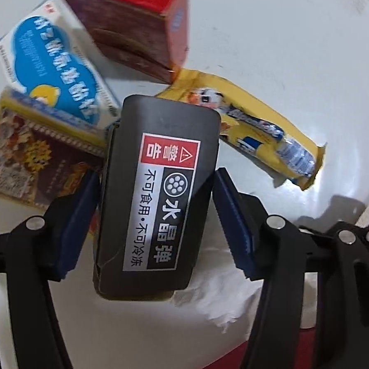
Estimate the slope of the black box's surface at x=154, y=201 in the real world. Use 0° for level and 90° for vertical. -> 24°.
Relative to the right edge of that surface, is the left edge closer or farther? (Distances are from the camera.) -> Closer.
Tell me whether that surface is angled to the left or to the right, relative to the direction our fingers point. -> To the right.
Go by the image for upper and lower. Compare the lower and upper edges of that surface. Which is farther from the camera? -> The lower edge.
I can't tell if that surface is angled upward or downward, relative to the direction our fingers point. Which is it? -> Upward.
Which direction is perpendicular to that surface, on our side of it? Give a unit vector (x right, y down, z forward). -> [0.38, 0.27, -0.89]
